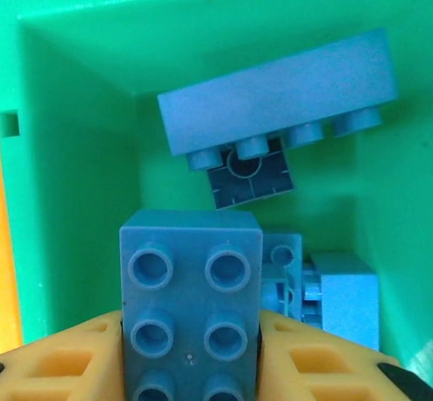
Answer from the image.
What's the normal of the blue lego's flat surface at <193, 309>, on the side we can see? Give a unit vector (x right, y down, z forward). x=0.05, y=0.09, z=-0.99
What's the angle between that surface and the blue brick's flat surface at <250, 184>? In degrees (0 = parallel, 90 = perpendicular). 6°
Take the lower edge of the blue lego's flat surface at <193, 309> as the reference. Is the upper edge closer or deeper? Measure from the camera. closer
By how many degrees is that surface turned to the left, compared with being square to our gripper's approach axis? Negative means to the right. 2
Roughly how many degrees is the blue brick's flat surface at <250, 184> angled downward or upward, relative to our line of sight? down by 5°
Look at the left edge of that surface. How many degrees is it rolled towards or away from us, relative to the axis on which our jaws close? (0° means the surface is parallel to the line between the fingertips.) away by 8°
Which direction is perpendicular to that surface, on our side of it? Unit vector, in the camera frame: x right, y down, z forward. x=-0.06, y=0.14, z=-0.99
